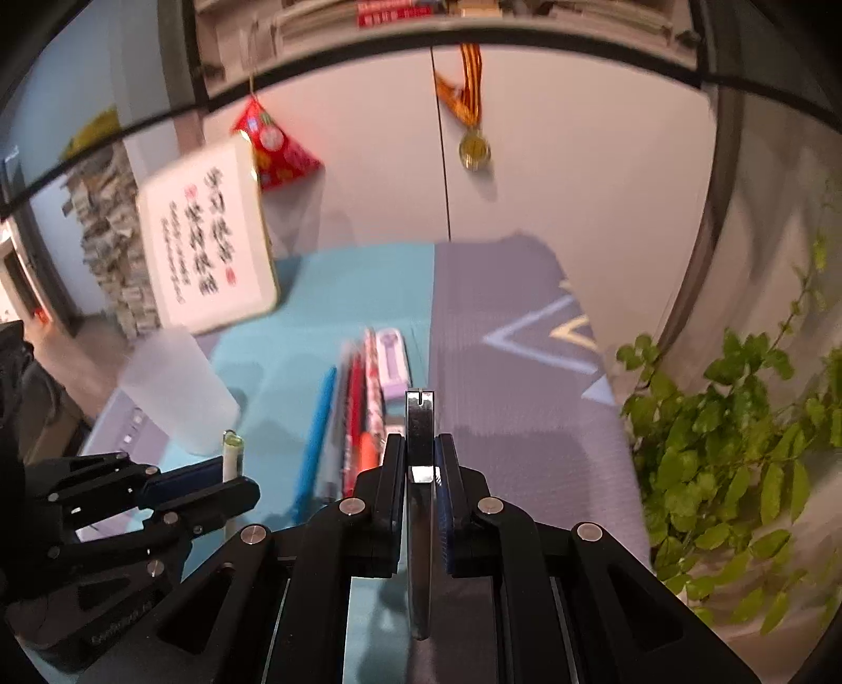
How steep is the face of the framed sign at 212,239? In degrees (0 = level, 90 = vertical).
65 deg
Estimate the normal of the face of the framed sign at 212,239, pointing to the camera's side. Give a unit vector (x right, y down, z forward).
[0.13, 0.27, -0.95]
